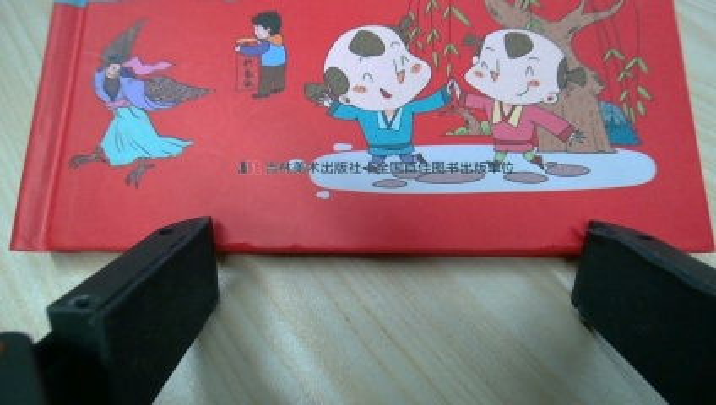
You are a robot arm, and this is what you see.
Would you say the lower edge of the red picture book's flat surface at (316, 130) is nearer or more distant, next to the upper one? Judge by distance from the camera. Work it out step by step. Normal (right, down, forward): (-0.03, -0.29, -0.96)
Result: nearer
